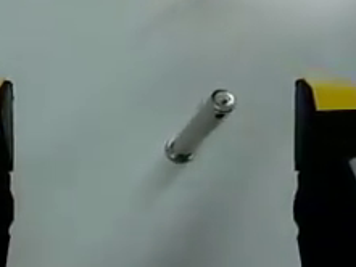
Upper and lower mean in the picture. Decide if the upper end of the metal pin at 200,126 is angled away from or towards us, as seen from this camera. towards us
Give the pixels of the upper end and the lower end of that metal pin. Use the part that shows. 229,91 and 170,160
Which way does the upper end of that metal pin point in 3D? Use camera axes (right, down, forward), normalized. (0.34, -0.46, -0.82)
